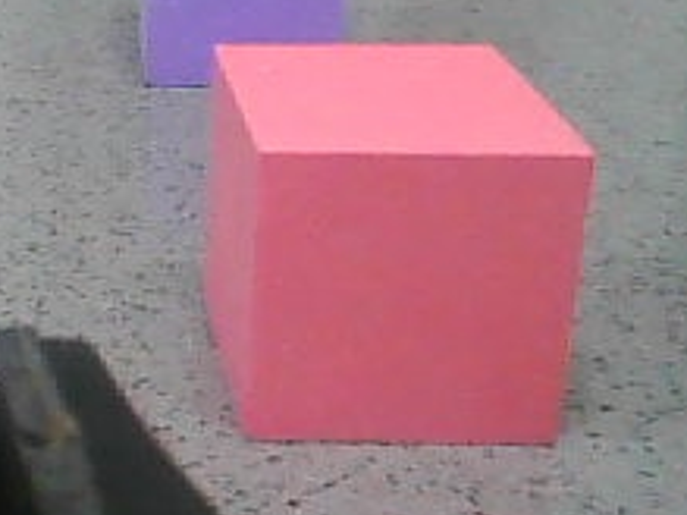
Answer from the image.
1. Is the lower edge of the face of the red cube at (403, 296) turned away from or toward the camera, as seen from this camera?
away
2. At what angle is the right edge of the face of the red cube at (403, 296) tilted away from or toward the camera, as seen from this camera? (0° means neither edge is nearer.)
13 degrees away
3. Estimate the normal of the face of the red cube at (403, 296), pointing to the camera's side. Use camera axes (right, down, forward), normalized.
[0.17, 0.46, -0.87]
